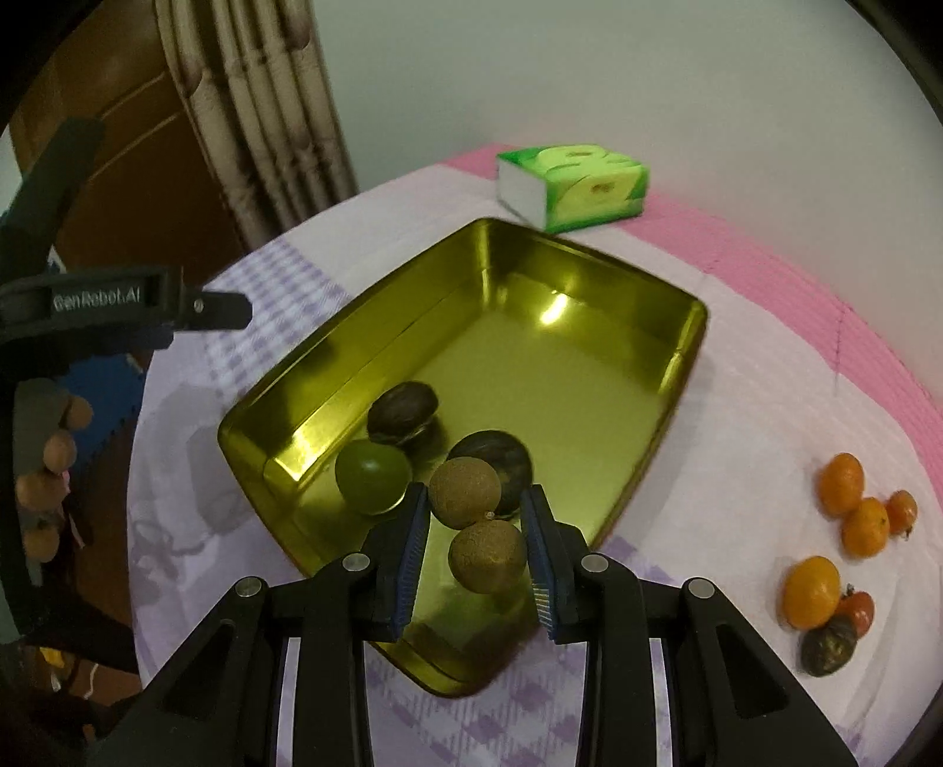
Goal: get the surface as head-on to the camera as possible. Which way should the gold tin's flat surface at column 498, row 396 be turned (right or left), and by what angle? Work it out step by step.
Normal (right, down, forward): x=-0.09, y=-0.59, z=-0.80
Result: turn it 2 degrees right

